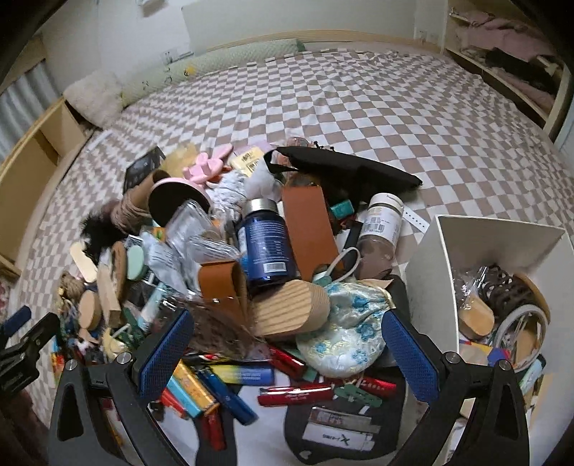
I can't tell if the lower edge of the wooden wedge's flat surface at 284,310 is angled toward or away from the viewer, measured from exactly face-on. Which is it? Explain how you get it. Normal (right, down, forward): [-0.73, -0.34, -0.60]
Result: toward
